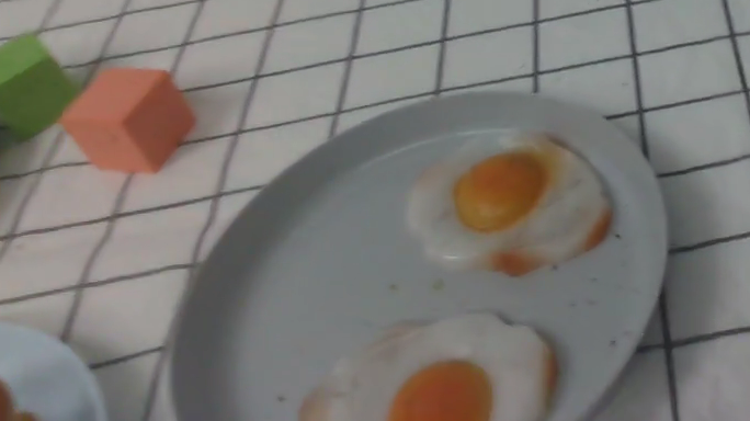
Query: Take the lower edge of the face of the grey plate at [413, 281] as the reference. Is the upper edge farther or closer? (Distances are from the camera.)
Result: Farther
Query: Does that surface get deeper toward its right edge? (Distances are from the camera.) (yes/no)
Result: No
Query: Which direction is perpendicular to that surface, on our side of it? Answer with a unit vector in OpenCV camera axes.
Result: x=-0.37, y=-0.60, z=-0.71
